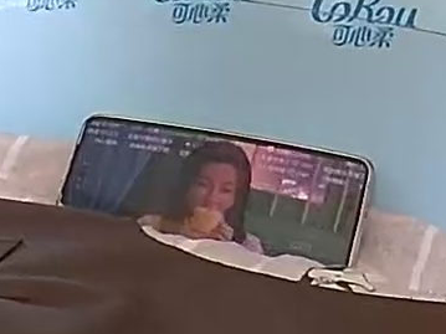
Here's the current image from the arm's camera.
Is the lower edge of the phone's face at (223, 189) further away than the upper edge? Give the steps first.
Normal (right, down, forward): [-0.13, -0.48, -0.87]
Result: No
